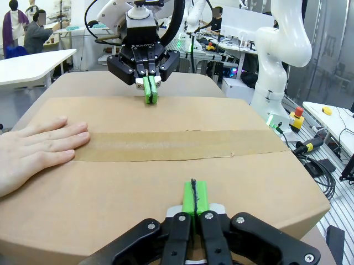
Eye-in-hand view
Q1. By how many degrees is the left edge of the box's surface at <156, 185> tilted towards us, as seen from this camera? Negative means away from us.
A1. 2

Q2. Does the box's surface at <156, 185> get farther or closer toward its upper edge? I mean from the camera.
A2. Farther.

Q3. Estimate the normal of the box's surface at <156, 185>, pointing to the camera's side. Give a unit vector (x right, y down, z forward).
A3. [0.09, -0.85, -0.53]

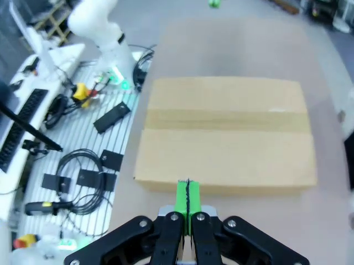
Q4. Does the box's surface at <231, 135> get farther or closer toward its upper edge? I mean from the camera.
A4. Farther.

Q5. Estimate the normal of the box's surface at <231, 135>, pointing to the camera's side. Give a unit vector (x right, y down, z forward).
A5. [-0.17, -0.47, -0.86]

